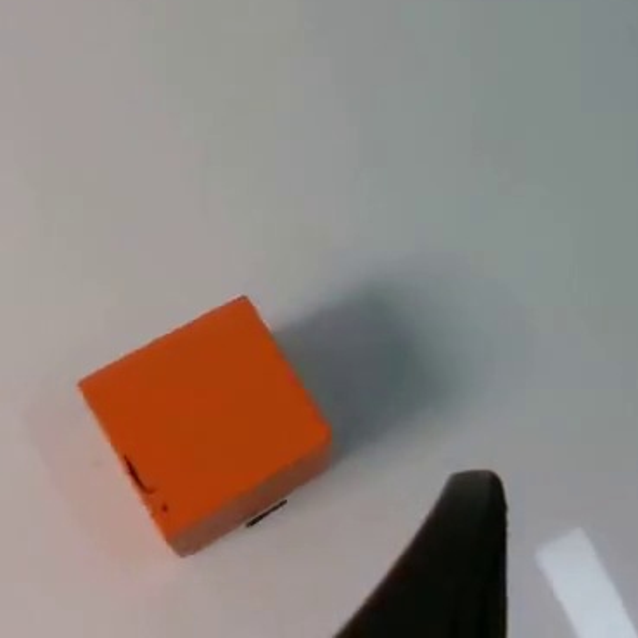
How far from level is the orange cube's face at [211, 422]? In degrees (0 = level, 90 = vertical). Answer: 1°
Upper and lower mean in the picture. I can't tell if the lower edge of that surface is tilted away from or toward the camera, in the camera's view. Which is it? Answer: toward
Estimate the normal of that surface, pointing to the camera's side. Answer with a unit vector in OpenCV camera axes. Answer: (0.05, -0.36, -0.93)
